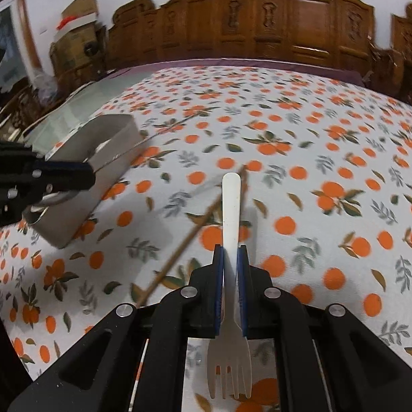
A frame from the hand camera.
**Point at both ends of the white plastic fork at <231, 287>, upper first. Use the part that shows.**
<230, 172> and <231, 398>

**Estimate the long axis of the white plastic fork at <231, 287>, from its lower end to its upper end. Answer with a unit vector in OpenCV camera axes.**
x=0.04, y=-0.91, z=0.41

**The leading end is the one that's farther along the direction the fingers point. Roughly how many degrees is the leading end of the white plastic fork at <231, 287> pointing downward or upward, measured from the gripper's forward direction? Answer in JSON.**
{"direction": "up", "degrees": 49}

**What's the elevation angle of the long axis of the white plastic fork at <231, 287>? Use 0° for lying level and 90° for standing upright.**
13 deg.

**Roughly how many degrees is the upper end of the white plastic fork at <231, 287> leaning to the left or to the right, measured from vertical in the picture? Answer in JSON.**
{"direction": "none", "degrees": 0}

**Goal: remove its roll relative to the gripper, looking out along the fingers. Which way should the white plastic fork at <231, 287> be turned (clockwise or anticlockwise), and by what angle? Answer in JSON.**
{"turn": "clockwise", "degrees": 1}

